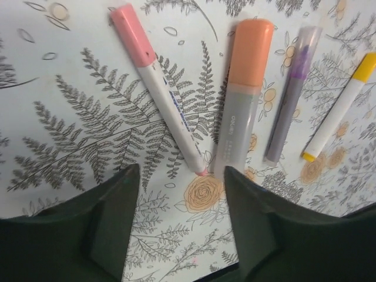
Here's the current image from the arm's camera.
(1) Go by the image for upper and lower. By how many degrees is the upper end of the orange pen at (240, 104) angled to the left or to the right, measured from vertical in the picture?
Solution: to the right by 10°
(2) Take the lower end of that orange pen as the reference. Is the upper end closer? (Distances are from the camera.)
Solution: yes
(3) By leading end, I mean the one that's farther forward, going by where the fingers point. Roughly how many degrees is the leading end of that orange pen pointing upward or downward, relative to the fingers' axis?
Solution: upward by 63°
